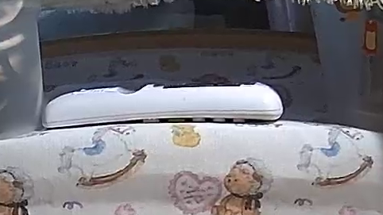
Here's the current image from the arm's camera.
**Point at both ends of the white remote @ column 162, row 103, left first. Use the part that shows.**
column 41, row 110 and column 282, row 107

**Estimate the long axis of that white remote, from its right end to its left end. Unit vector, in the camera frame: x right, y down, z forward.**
[-1.00, 0.02, 0.08]

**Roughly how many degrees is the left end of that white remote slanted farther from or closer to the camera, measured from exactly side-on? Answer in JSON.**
{"direction": "farther", "degrees": 9}

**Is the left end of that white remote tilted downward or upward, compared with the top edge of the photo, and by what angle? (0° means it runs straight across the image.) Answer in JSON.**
{"direction": "down", "degrees": 1}

